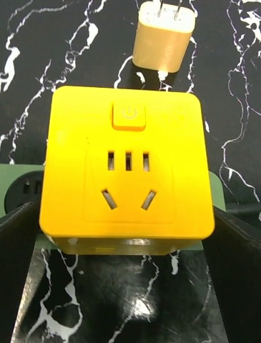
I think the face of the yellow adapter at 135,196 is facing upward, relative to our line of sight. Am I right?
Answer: yes
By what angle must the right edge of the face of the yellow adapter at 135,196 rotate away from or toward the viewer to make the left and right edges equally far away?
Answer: turn it toward the viewer by 7 degrees
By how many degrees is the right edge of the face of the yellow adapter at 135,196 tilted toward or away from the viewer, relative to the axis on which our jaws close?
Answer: away by 4 degrees
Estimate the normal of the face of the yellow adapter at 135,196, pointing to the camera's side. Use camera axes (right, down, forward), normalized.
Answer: [0.10, -0.32, -0.94]
